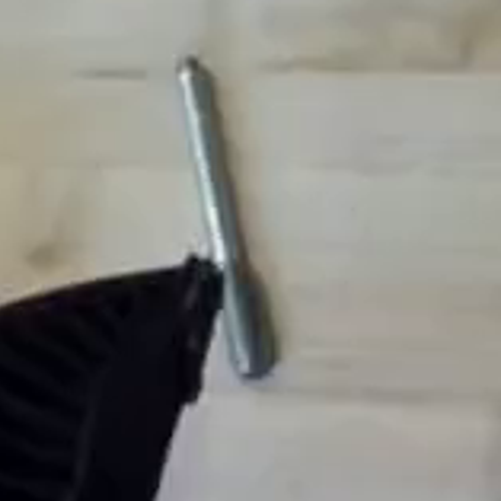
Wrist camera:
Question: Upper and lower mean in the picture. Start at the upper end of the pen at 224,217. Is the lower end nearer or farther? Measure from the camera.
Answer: Nearer.

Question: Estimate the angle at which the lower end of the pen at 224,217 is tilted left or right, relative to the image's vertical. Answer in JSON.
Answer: {"direction": "right", "degrees": 13}

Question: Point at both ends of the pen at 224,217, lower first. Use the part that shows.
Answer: 260,378 and 188,55

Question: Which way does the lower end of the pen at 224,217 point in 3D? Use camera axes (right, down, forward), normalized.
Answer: x=0.20, y=0.86, z=-0.47

